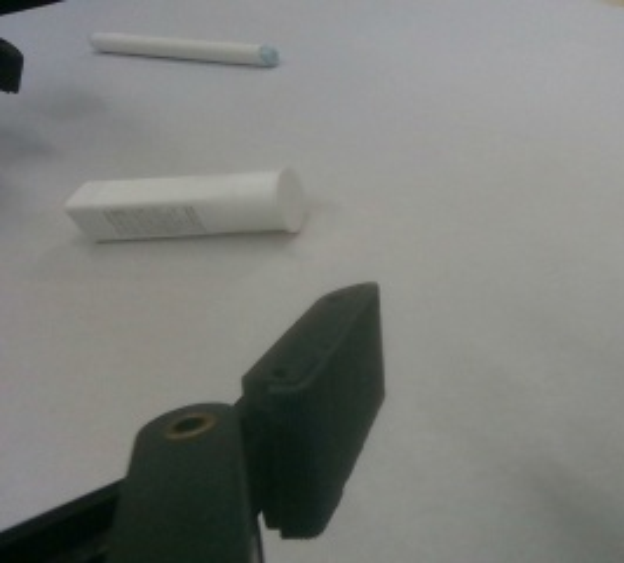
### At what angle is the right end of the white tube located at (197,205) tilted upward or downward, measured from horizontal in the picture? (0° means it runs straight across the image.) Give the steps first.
Ends: right (304,200); left (66,211)
Result: upward by 3 degrees

